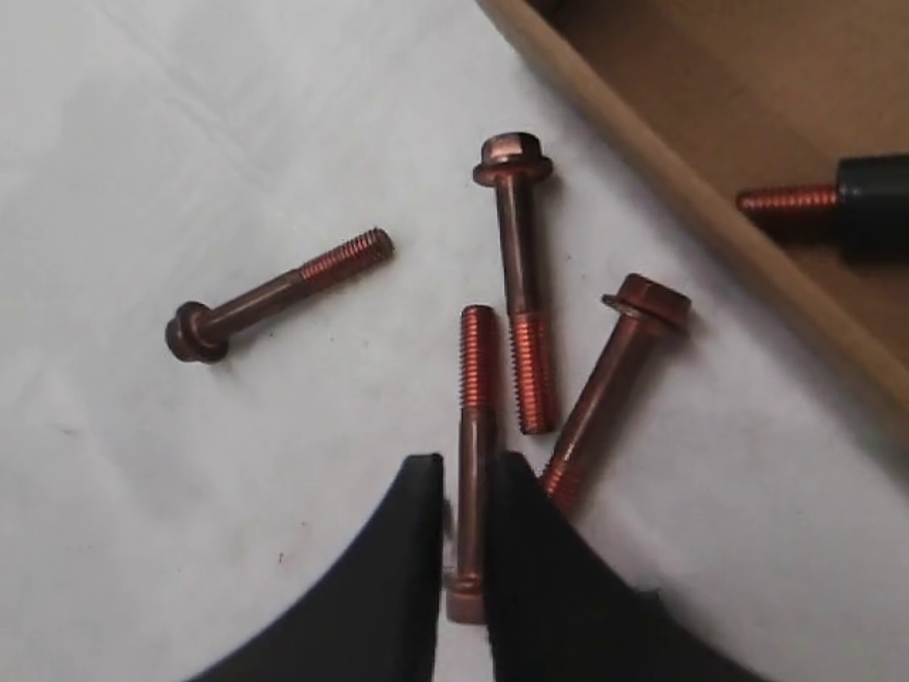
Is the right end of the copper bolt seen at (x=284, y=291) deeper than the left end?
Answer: no
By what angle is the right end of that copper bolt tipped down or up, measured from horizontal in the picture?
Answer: 26° up
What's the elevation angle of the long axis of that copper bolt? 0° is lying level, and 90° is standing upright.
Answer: 2°
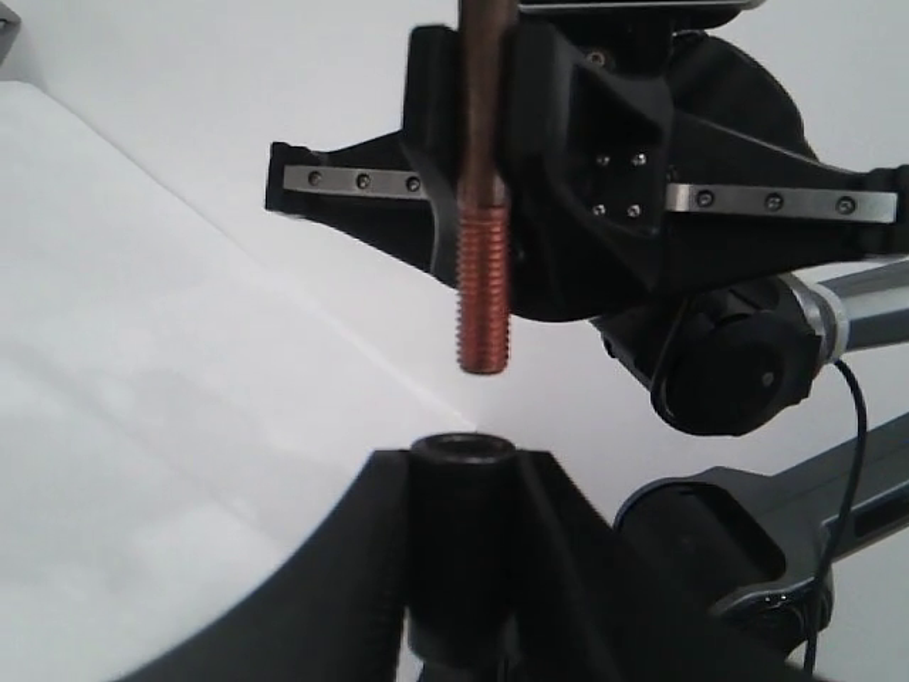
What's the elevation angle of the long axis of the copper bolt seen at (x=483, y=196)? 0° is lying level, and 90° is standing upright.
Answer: 52°
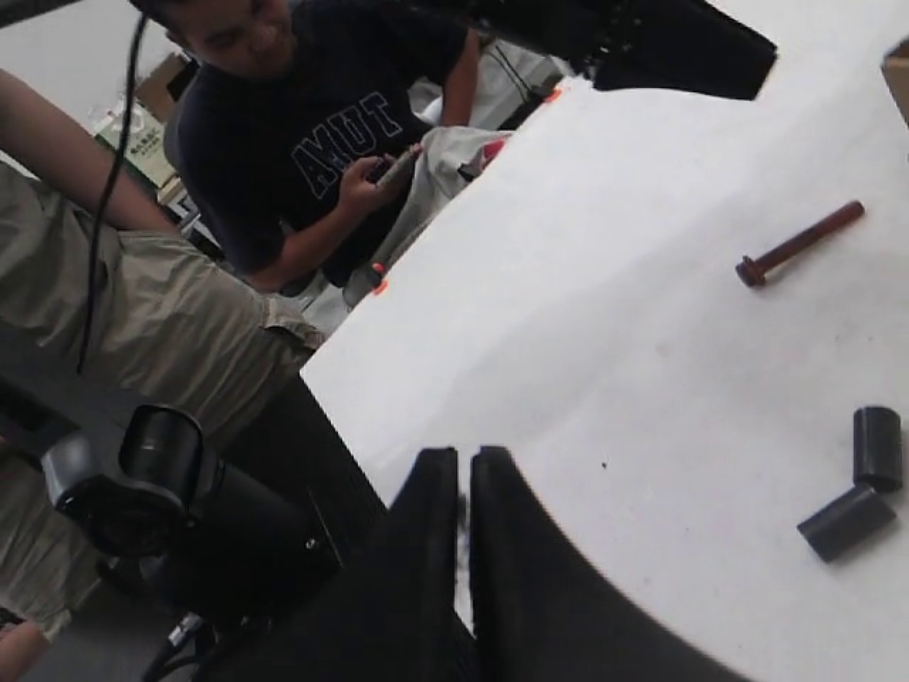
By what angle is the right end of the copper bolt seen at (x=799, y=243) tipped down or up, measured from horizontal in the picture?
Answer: 31° up
